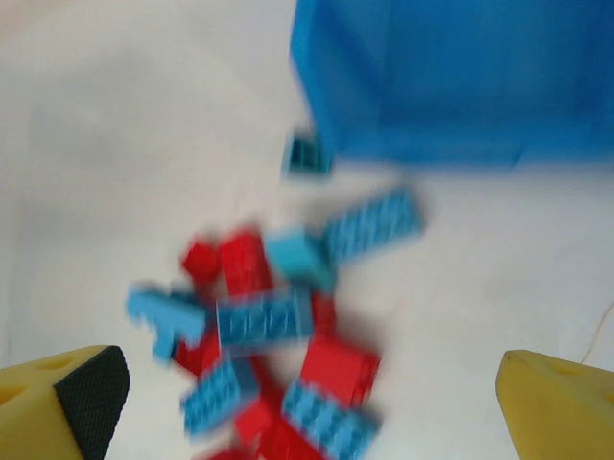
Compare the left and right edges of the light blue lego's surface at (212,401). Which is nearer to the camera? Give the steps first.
Normal (right, down, forward): (-0.59, -0.21, -0.78)
Result: Right
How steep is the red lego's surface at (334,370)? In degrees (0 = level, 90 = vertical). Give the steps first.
Normal (right, down, forward): (-0.44, -0.14, -0.89)
Up: (-0.46, -0.14, -0.88)
Result: 1 deg
